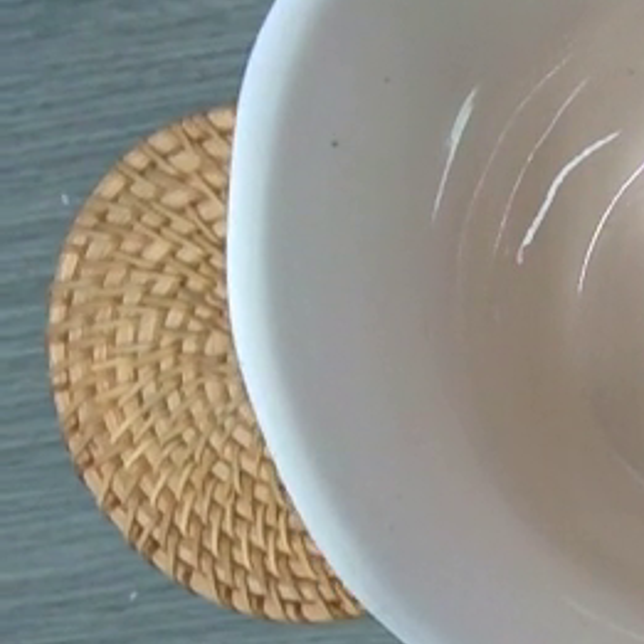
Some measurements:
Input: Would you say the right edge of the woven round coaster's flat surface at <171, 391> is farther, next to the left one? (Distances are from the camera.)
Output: no
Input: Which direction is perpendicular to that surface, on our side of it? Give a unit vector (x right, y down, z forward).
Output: (-0.49, -0.03, -0.87)
